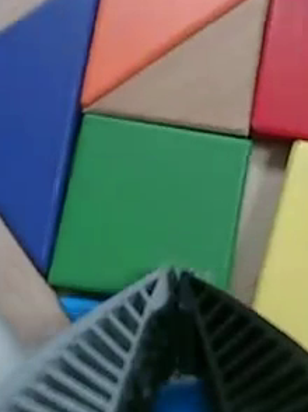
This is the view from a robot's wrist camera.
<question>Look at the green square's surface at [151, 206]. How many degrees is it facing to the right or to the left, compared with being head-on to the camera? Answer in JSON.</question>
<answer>{"direction": "left", "degrees": 8}</answer>
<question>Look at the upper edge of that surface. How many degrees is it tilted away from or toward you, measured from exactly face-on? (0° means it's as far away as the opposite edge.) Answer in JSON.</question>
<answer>{"direction": "away", "degrees": 7}</answer>
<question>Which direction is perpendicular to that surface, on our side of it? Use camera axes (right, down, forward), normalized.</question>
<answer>(-0.13, -0.12, -0.98)</answer>
